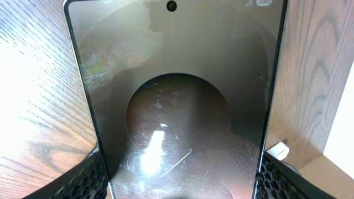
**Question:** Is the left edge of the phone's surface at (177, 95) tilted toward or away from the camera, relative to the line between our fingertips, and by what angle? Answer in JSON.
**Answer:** {"direction": "none", "degrees": 0}

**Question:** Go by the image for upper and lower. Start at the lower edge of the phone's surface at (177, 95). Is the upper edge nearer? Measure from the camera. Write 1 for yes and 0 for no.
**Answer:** 1

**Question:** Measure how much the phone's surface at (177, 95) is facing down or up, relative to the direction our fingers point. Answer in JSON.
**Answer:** {"direction": "up", "degrees": 3}

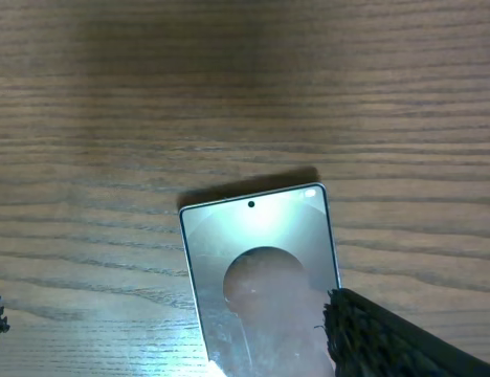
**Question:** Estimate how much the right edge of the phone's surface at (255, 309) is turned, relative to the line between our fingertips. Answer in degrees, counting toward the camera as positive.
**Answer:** 1

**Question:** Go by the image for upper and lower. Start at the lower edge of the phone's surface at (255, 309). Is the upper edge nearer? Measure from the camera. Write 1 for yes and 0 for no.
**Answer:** 1

